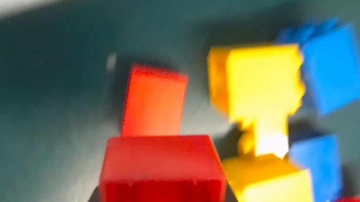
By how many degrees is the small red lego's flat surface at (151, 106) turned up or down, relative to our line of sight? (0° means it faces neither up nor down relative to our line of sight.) 16° down
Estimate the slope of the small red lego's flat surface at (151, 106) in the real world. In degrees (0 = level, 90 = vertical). 1°
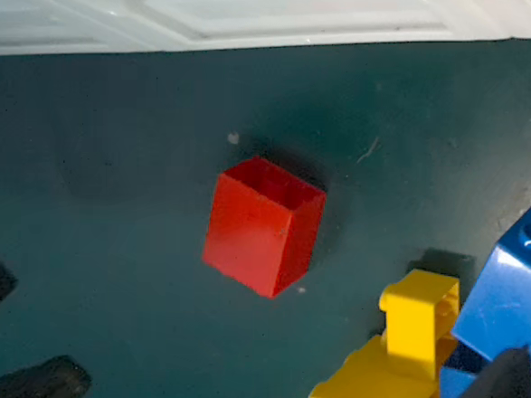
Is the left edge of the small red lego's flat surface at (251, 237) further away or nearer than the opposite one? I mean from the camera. further away
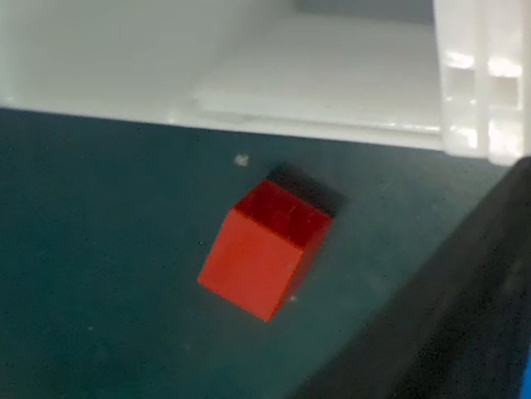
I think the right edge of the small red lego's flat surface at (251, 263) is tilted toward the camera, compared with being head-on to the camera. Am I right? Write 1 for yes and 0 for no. 1
